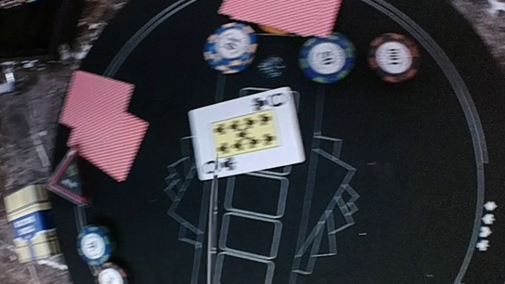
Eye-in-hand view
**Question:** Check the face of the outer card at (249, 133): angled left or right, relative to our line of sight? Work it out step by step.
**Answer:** Normal (right, down, forward): x=-0.23, y=-0.07, z=-0.97
Result: Left.

